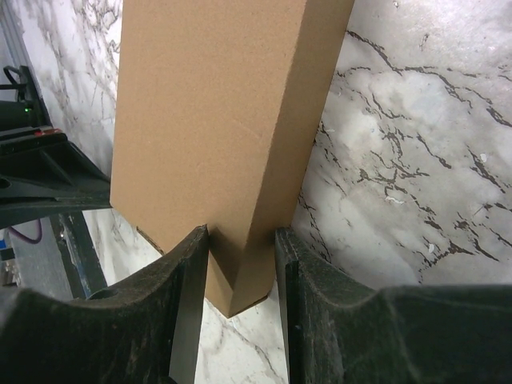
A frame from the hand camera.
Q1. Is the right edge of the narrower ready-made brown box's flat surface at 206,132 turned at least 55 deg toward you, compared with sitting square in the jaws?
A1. no

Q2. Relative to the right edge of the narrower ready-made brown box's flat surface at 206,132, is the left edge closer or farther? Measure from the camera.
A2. farther

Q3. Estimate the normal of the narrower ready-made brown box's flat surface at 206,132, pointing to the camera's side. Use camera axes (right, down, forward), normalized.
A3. (-0.66, 0.12, -0.74)

